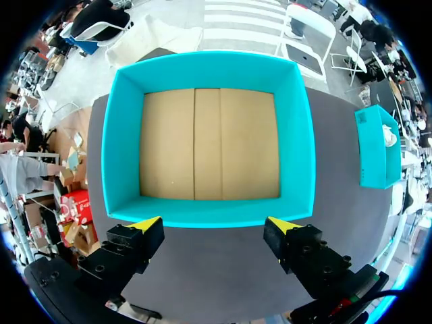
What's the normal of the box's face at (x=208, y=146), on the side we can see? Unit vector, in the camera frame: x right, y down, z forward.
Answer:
x=0.01, y=-0.02, z=-1.00
